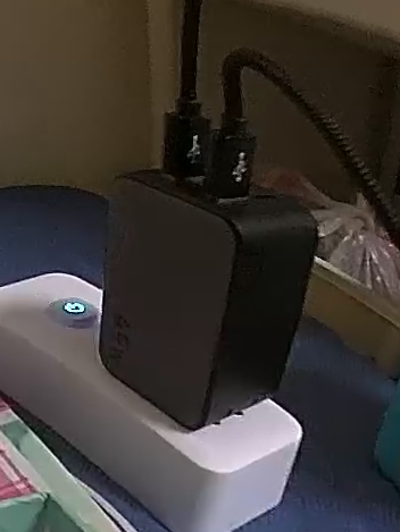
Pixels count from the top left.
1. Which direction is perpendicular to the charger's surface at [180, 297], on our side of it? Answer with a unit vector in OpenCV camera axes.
x=-0.59, y=0.21, z=-0.78
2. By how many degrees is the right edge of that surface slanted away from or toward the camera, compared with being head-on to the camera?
39 degrees toward the camera
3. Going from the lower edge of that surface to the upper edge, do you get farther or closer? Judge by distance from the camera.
closer
